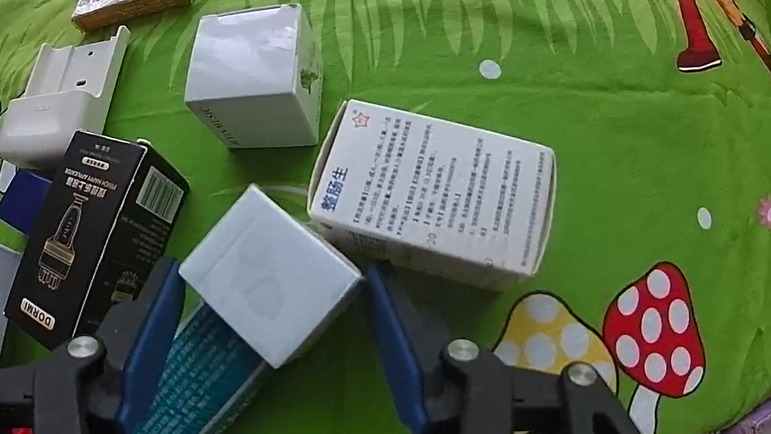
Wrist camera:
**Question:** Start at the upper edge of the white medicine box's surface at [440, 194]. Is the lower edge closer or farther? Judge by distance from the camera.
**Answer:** Closer

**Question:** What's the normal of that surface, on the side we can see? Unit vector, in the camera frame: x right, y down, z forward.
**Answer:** [-0.02, -0.26, -0.97]

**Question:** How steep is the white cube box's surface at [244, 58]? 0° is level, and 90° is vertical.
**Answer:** 3 degrees

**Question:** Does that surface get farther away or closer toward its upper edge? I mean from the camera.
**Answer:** Farther away

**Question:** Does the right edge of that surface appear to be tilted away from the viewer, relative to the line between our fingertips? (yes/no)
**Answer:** No

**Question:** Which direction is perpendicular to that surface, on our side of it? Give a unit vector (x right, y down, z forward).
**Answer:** [-0.03, -0.21, -0.98]

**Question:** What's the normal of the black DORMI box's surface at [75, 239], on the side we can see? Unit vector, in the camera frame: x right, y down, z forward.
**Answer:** [0.00, -0.27, -0.96]

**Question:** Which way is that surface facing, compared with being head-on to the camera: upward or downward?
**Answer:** Upward

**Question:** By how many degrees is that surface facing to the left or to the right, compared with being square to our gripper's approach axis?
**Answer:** To the left by 18 degrees

